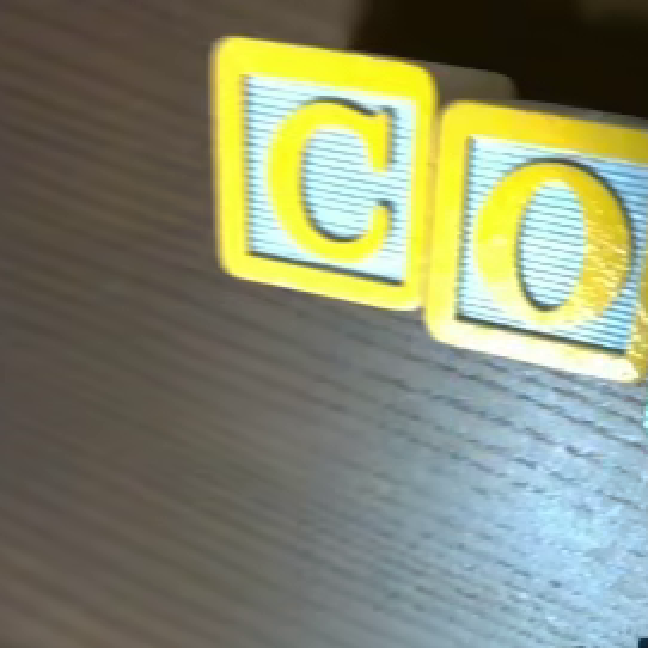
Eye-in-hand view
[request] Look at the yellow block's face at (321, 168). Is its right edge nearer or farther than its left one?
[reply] nearer
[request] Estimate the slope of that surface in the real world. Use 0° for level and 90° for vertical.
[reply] 1°
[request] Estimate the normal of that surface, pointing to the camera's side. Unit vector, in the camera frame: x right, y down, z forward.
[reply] [-0.51, 0.25, -0.82]
